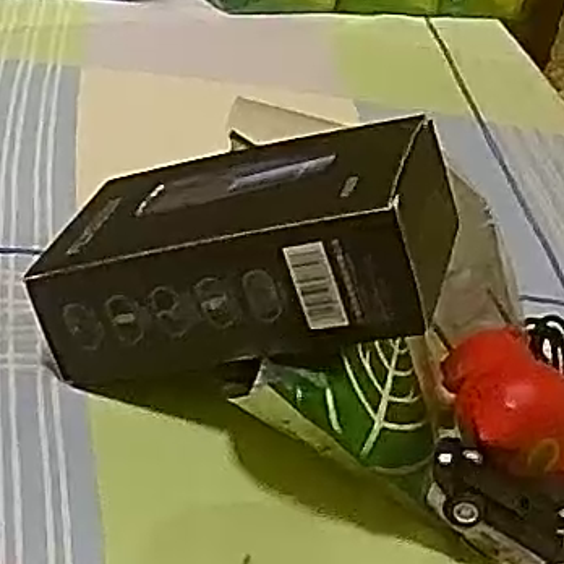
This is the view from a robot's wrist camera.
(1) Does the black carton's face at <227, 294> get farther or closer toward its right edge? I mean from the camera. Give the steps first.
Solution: Normal (right, down, forward): (-0.24, 0.45, -0.86)
Result: closer
